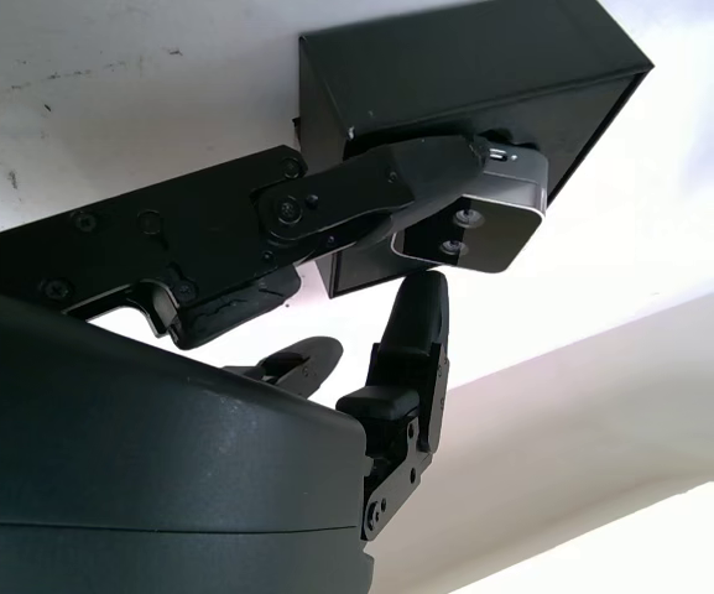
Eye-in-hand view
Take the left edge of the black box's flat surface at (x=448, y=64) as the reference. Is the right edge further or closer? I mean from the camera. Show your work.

Normal (right, down, forward): x=0.08, y=-0.47, z=-0.88
Result: further

